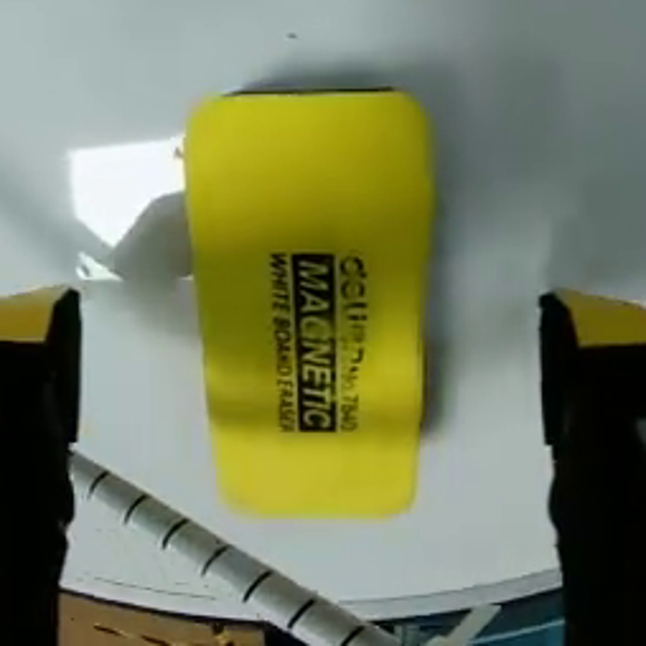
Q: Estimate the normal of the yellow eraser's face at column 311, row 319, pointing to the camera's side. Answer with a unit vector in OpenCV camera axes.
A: (-0.03, 0.41, -0.91)
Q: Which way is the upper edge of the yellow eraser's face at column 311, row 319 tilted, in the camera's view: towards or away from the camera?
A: towards
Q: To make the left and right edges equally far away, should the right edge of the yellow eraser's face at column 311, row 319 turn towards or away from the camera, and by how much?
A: turn it 3 degrees away from the camera
